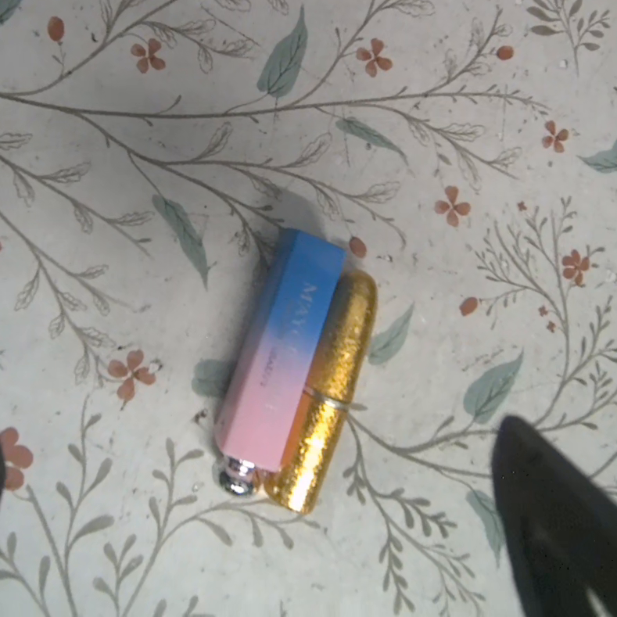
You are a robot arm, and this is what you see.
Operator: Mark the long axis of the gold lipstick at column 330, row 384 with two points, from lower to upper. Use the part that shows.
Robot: column 291, row 510 and column 364, row 273
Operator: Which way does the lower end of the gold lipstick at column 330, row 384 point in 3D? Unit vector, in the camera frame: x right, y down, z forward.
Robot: [-0.35, 0.94, 0.07]
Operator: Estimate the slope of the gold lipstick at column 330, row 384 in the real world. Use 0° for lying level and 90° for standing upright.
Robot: 1 degree.
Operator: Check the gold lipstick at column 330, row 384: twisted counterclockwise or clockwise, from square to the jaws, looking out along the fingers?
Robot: Clockwise.
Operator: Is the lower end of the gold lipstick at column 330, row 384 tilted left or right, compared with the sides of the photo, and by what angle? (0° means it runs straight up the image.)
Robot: Left by 17 degrees.
